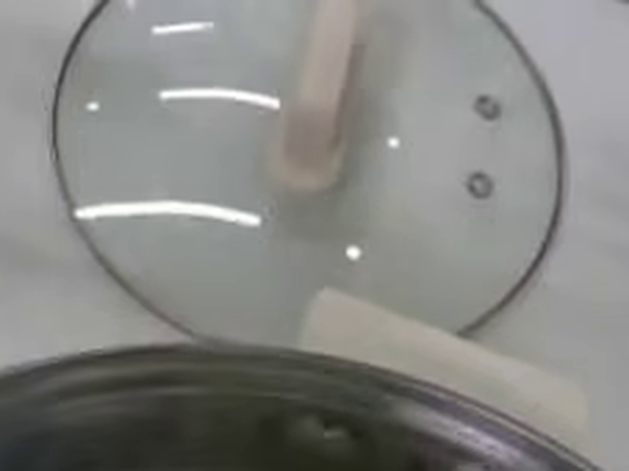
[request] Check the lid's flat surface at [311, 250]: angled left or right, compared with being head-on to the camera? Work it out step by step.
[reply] Normal (right, down, forward): [0.17, -0.57, -0.80]
Result: Right.
